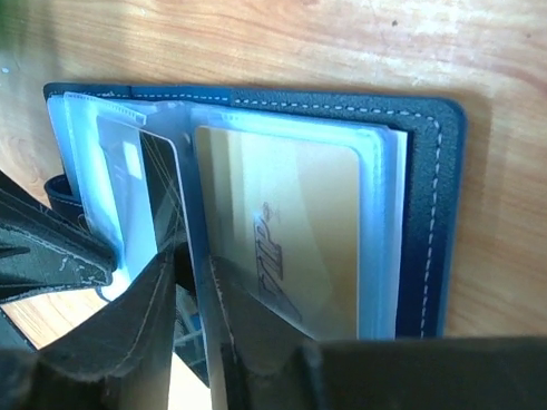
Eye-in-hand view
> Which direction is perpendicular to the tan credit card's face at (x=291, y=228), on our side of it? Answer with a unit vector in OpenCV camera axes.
(-0.66, 0.29, -0.70)
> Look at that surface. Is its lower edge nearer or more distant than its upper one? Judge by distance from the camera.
More distant.
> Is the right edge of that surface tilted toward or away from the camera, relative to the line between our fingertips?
Toward.
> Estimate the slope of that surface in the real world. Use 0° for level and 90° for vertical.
3°.
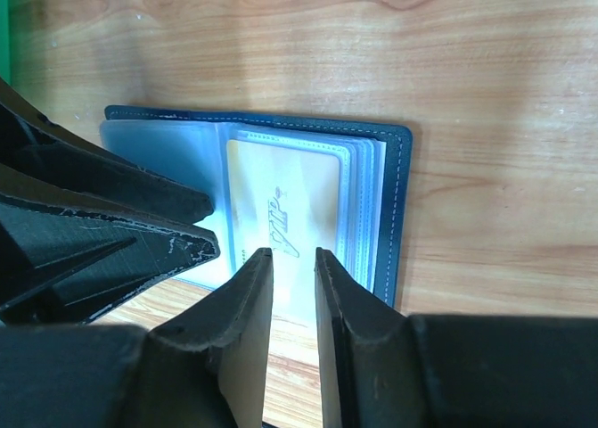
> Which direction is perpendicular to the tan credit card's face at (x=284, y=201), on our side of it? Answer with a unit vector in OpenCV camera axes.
(-0.47, 0.36, -0.80)
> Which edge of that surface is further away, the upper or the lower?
Lower.
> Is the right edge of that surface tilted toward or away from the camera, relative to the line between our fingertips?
Toward.
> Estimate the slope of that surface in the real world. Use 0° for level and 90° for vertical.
3°.
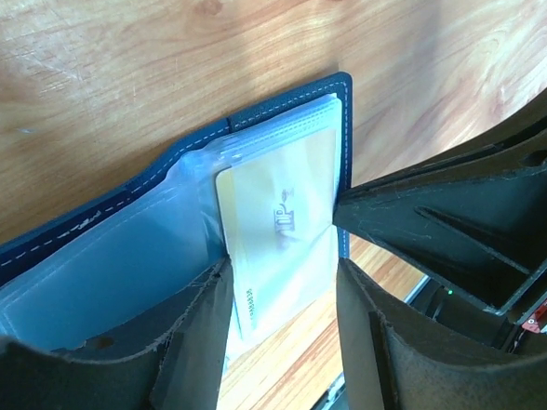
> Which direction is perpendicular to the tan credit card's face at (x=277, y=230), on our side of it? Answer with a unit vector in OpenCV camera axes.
(0.64, 0.38, -0.67)
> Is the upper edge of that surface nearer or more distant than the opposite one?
Nearer.
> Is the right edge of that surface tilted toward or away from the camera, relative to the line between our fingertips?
Away.
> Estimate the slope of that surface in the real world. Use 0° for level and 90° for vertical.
4°.
